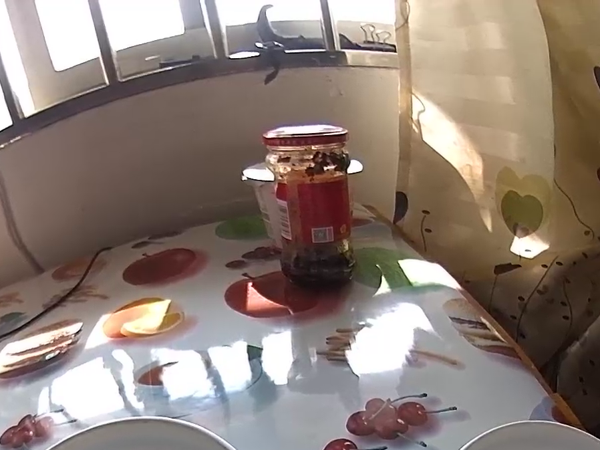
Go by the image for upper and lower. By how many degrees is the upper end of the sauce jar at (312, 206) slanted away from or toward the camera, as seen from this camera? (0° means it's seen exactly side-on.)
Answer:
toward the camera by 18 degrees
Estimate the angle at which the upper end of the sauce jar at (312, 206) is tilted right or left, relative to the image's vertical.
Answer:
left by 3 degrees
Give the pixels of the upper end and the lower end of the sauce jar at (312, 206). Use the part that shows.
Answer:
(308, 125) and (315, 288)
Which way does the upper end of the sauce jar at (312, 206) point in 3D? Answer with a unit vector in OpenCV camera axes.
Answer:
[-0.03, -0.94, -0.33]
